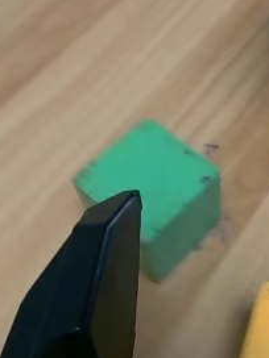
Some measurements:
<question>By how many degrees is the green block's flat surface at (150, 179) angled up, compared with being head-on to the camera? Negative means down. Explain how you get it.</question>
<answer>Normal (right, down, forward): x=-0.14, y=-0.52, z=-0.84
Result: 32</answer>
